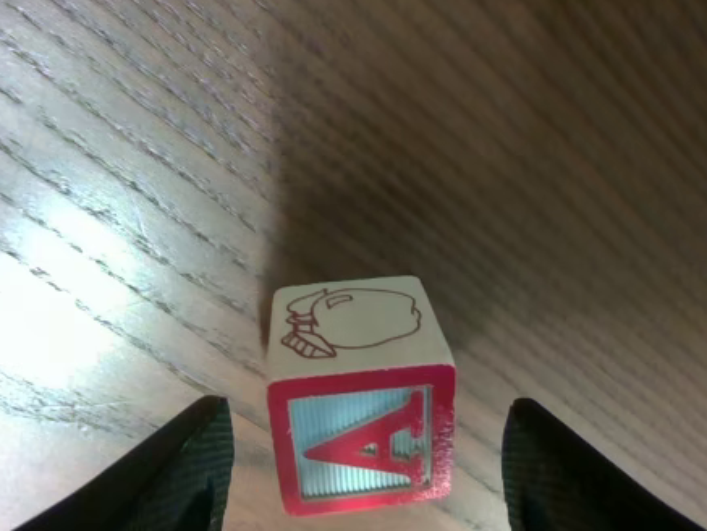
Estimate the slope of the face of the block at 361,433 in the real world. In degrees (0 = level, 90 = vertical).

1 degree.

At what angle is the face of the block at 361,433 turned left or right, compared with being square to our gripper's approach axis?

6 degrees right.

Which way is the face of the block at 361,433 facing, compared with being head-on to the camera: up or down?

Down.

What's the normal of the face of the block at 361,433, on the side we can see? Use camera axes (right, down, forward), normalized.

(0.09, 0.43, -0.90)

